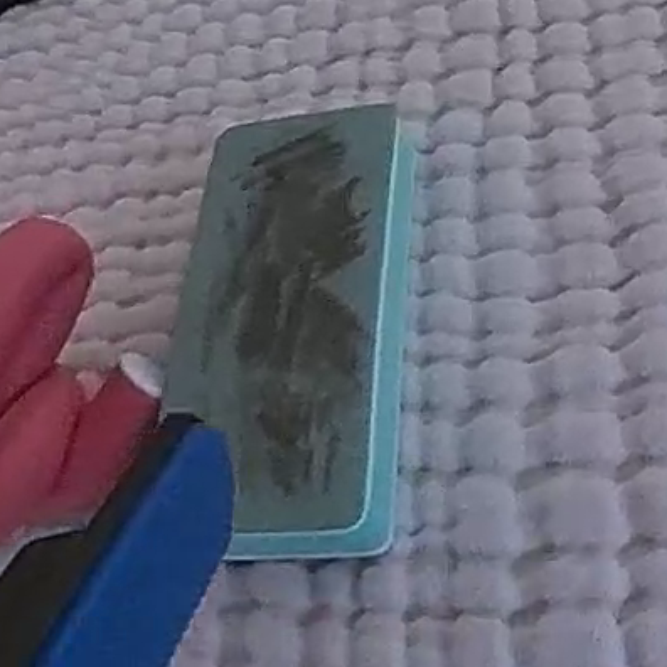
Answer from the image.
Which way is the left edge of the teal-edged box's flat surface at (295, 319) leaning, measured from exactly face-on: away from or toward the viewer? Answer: away from the viewer
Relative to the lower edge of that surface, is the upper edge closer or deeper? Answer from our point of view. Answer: deeper
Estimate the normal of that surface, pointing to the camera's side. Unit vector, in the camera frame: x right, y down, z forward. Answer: [-0.36, -0.50, -0.79]
